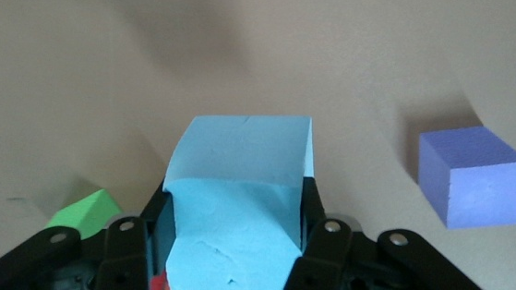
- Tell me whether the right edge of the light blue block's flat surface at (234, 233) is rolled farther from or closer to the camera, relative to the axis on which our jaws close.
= Closer.
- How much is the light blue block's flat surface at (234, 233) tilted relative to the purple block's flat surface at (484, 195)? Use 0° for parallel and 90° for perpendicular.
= 8 degrees.
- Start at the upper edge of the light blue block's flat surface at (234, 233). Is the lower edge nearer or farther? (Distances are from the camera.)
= Farther.
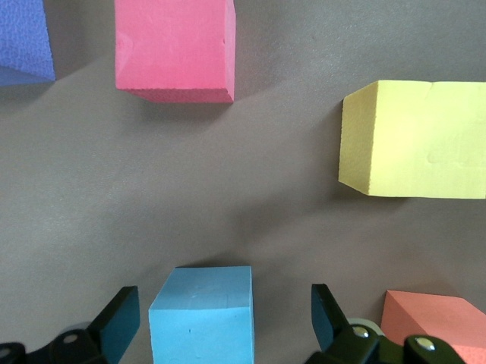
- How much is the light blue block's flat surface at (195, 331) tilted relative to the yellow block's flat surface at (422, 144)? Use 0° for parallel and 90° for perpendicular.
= 6 degrees.
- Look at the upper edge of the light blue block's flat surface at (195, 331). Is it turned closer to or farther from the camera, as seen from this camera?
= Closer.
